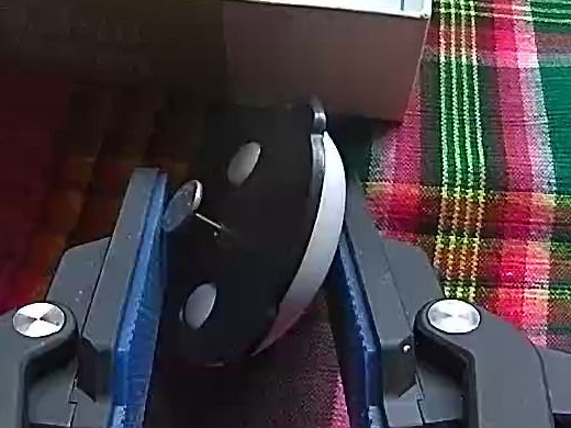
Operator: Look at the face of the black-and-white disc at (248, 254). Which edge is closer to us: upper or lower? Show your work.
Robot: Normal (right, down, forward): (-0.72, -0.33, -0.61)
Result: Lower
